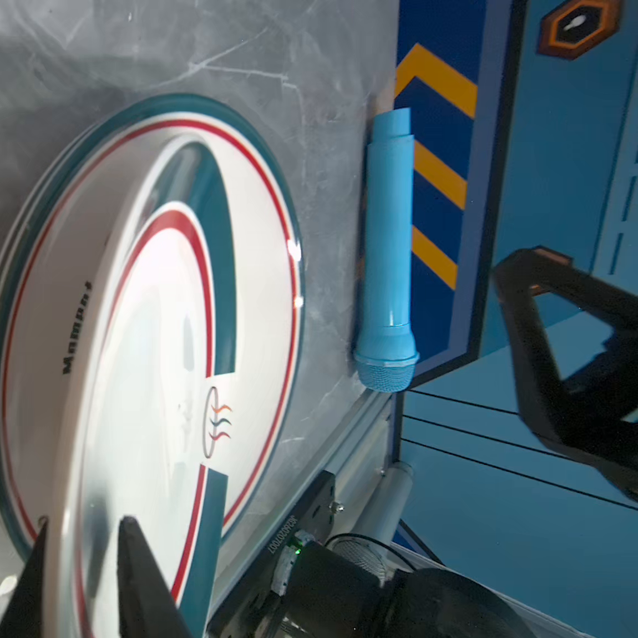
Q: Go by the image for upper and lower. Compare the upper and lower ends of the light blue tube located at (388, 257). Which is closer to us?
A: the upper end
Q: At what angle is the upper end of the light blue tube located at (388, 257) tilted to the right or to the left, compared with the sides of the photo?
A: to the right by 1 deg
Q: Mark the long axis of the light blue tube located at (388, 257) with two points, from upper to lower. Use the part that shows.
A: (391, 110) and (385, 392)
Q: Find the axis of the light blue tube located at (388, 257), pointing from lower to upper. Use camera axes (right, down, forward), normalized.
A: (-0.02, -0.97, -0.25)
